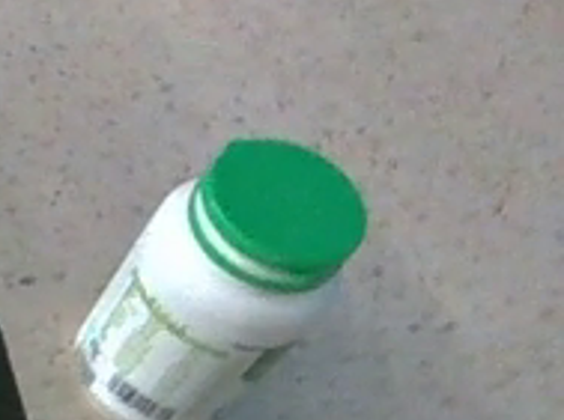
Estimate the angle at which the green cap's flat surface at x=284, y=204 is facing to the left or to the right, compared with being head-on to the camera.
25 degrees right

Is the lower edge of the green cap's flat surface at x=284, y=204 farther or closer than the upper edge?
closer

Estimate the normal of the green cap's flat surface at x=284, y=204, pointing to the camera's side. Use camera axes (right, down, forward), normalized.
(0.36, -0.52, -0.77)

